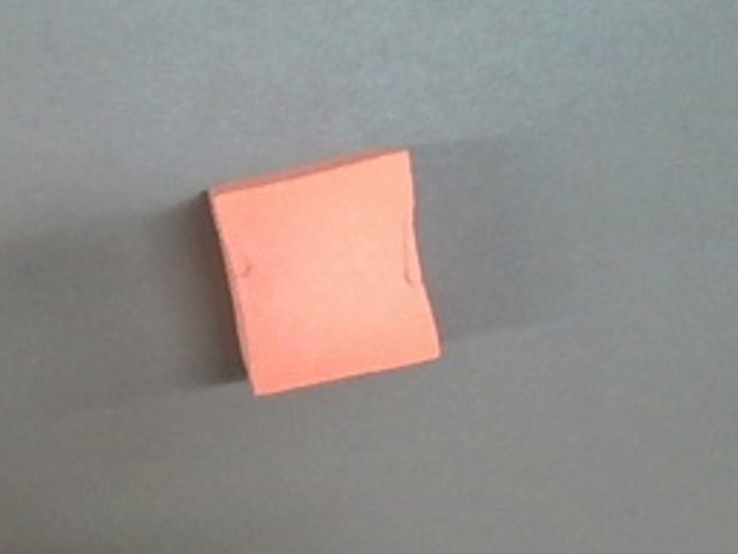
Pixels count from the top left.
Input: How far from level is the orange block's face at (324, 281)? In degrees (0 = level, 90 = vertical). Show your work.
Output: Normal (right, down, forward): (0.08, 0.05, -1.00)
Up: (0.14, 0.11, -0.98)
Result: 5°.
